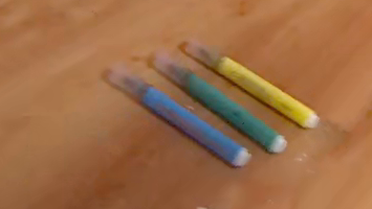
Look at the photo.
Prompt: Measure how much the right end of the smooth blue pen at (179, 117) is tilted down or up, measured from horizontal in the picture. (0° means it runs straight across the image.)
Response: Down by 34°

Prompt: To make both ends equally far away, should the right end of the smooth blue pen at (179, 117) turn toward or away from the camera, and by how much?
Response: Turn it away from the camera by 24°

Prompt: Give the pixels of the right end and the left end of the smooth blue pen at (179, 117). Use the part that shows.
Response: (247, 162) and (109, 70)

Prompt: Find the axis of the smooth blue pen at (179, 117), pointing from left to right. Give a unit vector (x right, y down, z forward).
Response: (0.77, 0.49, -0.40)

